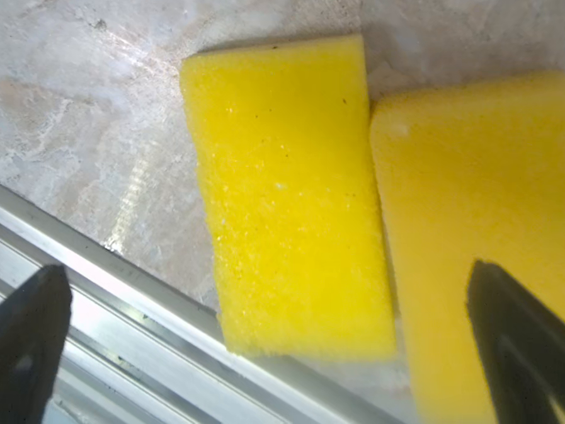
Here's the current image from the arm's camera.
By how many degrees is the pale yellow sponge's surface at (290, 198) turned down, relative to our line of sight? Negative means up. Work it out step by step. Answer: Normal (right, down, forward): [-0.18, 0.51, -0.84]
Result: 30
